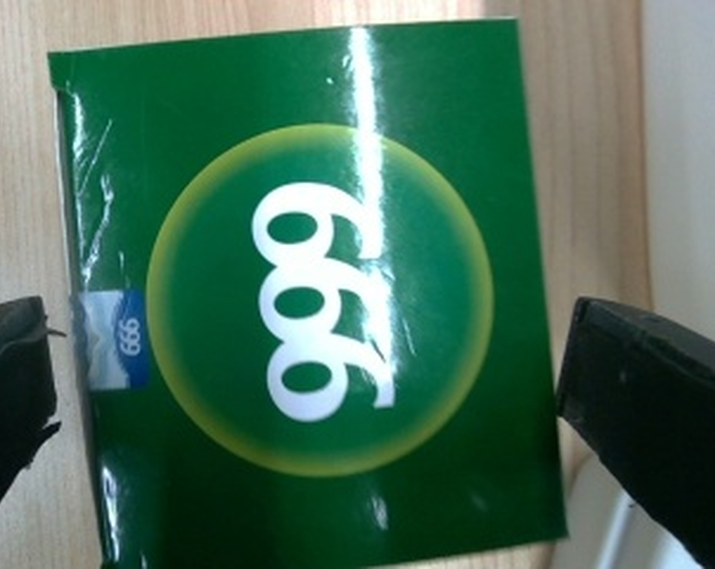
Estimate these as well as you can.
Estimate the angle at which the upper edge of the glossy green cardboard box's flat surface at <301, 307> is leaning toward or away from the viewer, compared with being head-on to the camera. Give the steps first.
Normal (right, down, forward): x=0.21, y=0.00, z=-0.98
Result: 2° toward.
